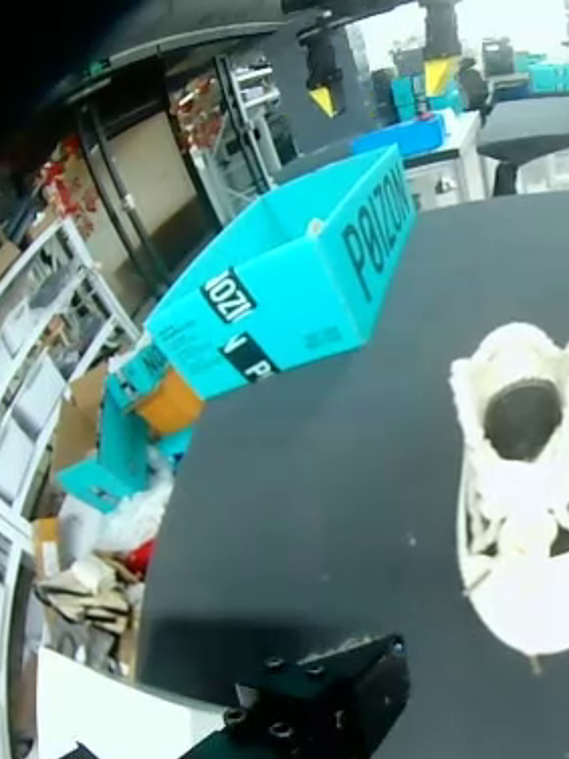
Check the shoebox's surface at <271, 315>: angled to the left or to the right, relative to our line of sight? left
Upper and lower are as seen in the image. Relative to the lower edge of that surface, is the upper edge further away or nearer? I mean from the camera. nearer
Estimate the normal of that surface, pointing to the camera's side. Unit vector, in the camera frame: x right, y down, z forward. [-0.25, 0.69, -0.68]
